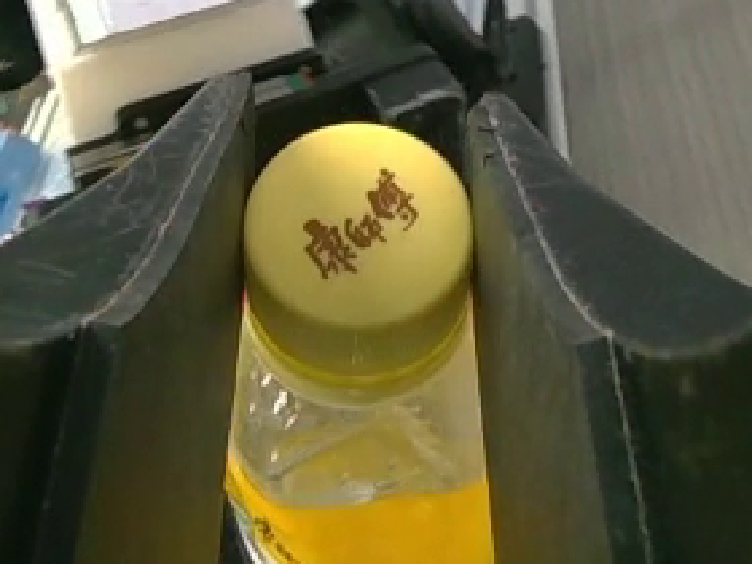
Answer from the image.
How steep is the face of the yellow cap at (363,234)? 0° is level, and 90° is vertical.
45°

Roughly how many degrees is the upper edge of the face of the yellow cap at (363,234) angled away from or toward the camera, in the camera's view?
18° away from the camera

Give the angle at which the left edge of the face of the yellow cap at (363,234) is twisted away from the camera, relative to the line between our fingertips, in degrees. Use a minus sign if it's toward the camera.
-2

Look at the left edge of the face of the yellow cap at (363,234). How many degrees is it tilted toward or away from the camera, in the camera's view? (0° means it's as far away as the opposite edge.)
2° toward the camera

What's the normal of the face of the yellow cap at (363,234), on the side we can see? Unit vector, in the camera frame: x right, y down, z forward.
x=0.04, y=-0.27, z=-0.96

